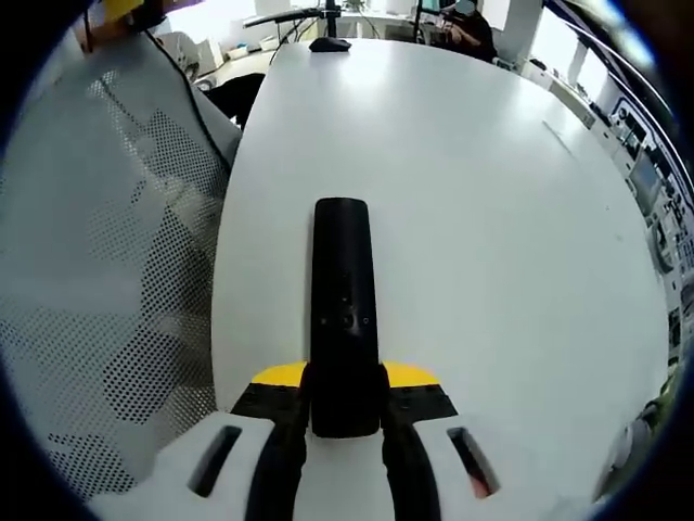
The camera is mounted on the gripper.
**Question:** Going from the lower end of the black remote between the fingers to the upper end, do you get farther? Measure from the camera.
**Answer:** yes

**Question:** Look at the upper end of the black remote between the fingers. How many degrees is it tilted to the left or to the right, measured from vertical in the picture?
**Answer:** 1° left

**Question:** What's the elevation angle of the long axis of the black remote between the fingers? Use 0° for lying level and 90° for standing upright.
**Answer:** 1°

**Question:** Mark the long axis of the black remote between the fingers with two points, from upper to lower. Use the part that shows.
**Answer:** x=342, y=198 and x=346, y=437

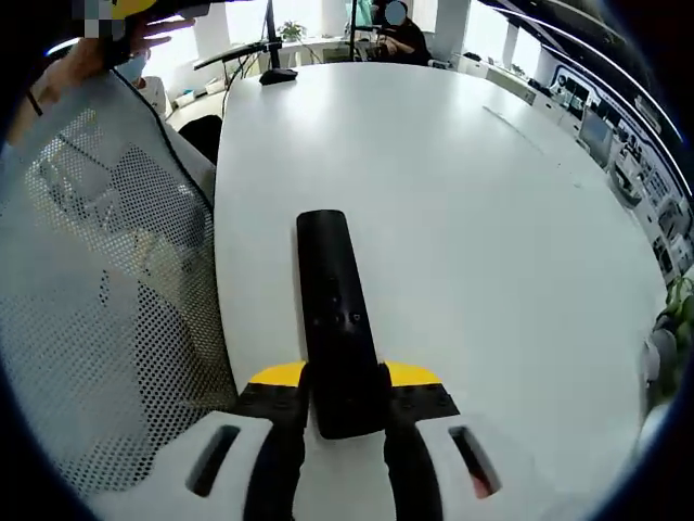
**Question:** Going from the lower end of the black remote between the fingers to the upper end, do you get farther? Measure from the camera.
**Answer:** yes

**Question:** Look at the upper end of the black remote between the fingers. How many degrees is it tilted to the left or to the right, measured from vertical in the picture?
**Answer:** 10° left

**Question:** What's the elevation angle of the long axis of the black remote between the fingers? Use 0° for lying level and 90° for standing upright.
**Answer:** 4°

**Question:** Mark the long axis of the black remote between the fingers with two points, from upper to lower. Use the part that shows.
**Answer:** x=320, y=210 and x=357, y=435

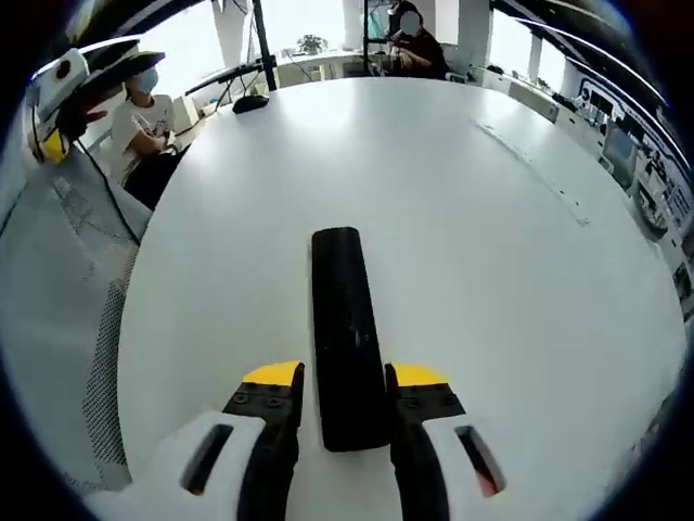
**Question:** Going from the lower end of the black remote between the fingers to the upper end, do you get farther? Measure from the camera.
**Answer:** yes

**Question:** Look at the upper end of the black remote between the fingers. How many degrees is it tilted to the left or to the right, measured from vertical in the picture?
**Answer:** 5° left

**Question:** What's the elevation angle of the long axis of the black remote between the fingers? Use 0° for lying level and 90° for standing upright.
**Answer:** 1°

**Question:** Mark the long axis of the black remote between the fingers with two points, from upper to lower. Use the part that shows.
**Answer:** x=335, y=228 and x=355, y=450

